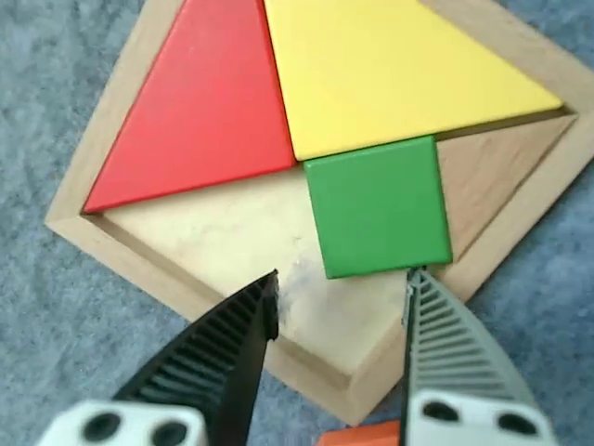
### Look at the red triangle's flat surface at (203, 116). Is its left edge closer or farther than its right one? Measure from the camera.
farther

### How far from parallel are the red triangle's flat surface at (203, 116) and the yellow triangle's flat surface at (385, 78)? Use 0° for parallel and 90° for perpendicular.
1 degree

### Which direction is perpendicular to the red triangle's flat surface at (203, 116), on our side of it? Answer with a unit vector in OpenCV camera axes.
x=-0.16, y=0.20, z=-0.97

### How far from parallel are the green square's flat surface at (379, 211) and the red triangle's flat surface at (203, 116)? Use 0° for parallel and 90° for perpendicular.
1 degree

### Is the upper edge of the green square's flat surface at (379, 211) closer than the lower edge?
yes

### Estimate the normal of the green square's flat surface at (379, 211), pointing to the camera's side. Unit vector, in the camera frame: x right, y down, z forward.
x=-0.15, y=0.22, z=-0.96

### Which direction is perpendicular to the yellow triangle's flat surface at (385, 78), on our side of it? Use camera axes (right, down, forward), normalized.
x=-0.15, y=0.19, z=-0.97

